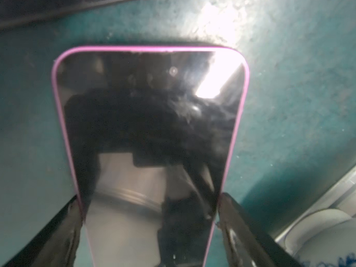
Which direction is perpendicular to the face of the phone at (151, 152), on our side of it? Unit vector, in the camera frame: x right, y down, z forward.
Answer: x=0.20, y=0.53, z=-0.82
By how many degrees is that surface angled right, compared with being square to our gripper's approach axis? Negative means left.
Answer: 3
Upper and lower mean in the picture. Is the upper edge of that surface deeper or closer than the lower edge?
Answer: Closer
